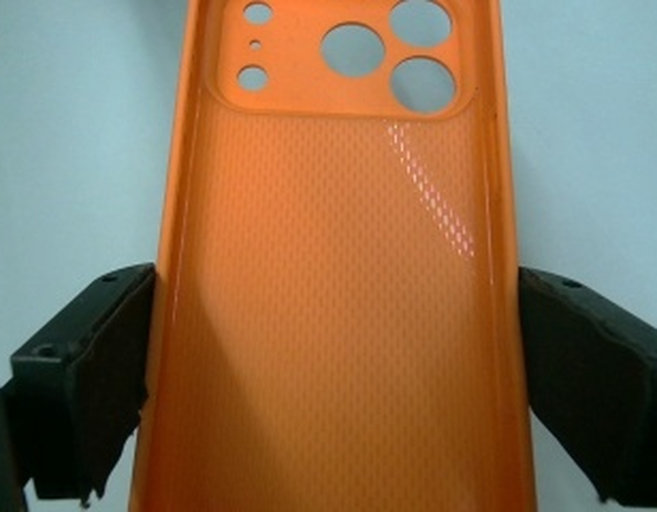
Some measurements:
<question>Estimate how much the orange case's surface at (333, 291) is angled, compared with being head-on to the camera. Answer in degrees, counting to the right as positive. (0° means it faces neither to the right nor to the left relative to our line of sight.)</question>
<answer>5</answer>
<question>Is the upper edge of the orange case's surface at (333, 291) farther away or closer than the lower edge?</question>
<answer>farther away</answer>
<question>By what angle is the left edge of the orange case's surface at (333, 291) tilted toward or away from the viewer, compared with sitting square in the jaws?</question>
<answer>away by 1 degree</answer>
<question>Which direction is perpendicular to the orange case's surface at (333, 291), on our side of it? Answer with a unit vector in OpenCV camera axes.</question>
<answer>(0.08, -0.26, -0.96)</answer>
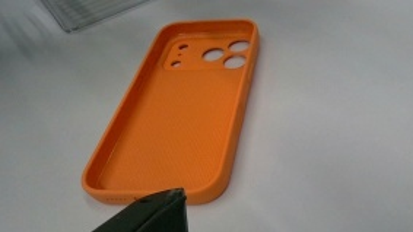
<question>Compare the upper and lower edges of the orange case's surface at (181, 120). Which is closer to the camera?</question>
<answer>lower</answer>
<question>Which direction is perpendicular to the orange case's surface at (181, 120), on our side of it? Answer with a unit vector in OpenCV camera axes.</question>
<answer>(-0.30, -0.71, -0.64)</answer>
